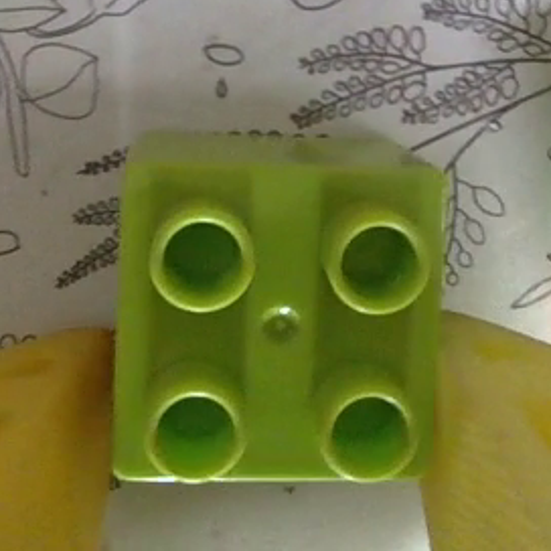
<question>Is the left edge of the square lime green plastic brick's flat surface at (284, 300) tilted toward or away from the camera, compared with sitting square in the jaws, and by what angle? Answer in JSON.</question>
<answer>{"direction": "toward", "degrees": 3}</answer>
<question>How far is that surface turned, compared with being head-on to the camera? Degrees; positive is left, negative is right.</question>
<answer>-6</answer>
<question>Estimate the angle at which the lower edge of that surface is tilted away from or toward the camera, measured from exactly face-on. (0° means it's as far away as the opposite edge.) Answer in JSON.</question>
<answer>{"direction": "away", "degrees": 20}</answer>
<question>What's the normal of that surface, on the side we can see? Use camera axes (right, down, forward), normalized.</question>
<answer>x=0.08, y=0.31, z=-0.95</answer>
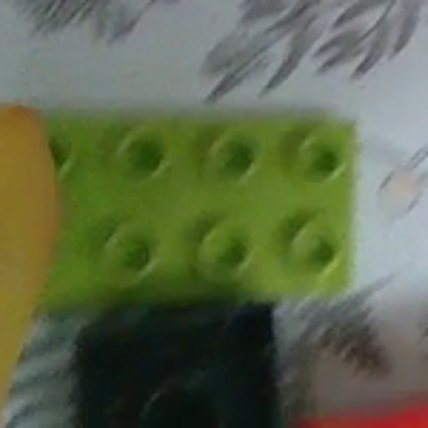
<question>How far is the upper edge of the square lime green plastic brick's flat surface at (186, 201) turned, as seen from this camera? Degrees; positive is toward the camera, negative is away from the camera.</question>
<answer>-6</answer>
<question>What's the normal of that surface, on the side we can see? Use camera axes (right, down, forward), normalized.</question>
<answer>x=0.12, y=-0.10, z=-0.99</answer>
